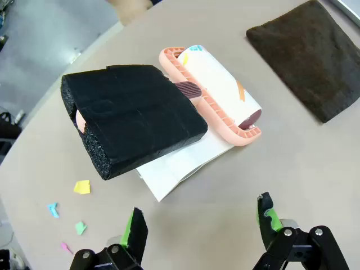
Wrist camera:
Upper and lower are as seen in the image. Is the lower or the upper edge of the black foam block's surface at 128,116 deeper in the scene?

upper

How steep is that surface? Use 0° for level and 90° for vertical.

46°

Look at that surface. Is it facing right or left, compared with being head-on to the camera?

right

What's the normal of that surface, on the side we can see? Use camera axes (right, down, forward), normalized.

x=0.46, y=-0.54, z=-0.70

